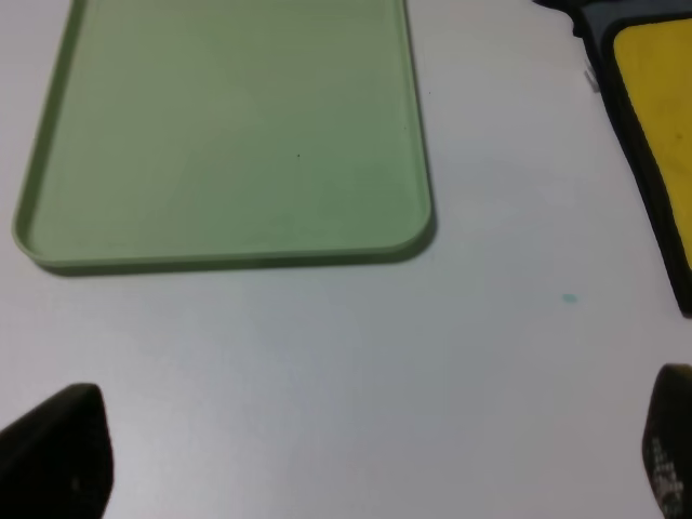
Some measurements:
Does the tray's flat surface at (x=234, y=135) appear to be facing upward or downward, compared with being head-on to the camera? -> up
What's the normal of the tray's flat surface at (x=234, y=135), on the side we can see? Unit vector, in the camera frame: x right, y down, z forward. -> [-0.03, -0.51, -0.86]
